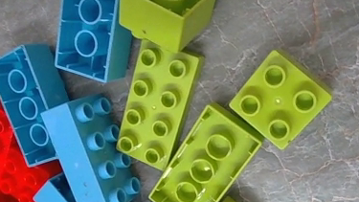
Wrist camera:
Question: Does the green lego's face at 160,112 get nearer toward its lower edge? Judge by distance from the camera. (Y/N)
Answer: N

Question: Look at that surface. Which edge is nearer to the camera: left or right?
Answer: The right edge.

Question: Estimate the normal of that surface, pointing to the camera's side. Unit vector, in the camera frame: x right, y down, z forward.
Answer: x=-0.36, y=0.17, z=-0.92

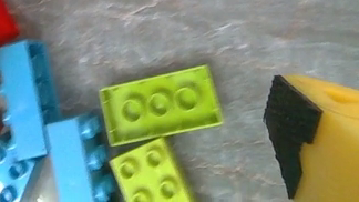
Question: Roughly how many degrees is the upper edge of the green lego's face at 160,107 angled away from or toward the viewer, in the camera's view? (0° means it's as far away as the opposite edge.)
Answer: Toward the viewer by 4°.

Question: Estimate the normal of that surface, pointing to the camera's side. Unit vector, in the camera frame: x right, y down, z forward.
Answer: x=-0.10, y=0.05, z=-0.99

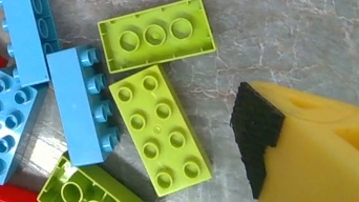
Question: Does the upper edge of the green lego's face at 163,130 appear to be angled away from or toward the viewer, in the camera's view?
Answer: Toward the viewer.

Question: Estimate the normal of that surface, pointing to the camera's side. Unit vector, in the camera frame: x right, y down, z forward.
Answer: x=-0.07, y=0.16, z=-0.99

